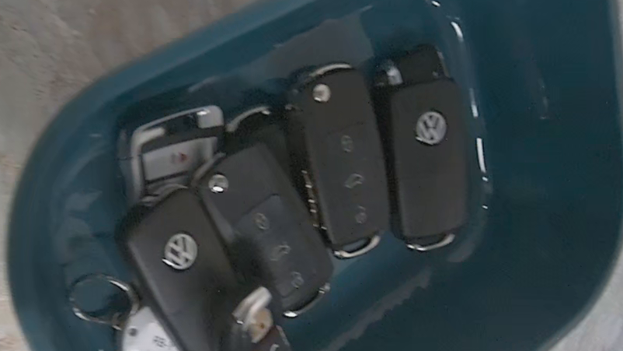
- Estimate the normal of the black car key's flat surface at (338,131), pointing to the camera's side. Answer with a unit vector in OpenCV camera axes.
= (0.43, 0.04, -0.90)
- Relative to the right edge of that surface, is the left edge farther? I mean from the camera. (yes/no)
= no
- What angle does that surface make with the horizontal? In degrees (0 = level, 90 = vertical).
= 11°
